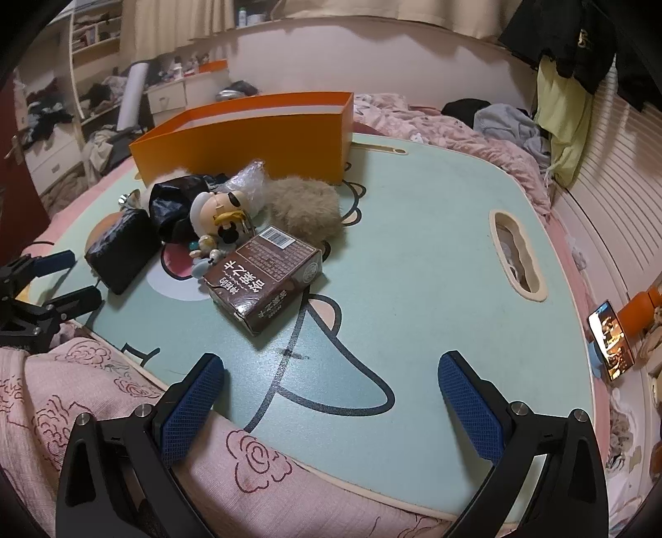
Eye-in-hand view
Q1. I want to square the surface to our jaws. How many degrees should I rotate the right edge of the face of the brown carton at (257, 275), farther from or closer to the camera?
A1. Turn it 1 degree closer to the camera

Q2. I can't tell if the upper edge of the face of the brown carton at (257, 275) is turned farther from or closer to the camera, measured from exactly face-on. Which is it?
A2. Farther

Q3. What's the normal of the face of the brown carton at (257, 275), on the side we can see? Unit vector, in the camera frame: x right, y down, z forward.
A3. (0.02, -0.66, -0.75)

